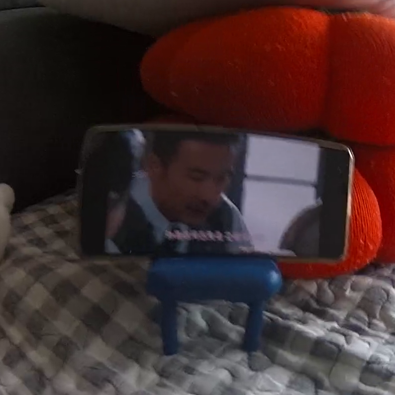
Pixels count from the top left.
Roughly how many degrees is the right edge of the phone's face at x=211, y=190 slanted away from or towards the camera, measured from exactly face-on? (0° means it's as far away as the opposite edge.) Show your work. Normal (right, down, forward): x=0.07, y=-0.13, z=-0.99
Result: Away from the camera by 6°.
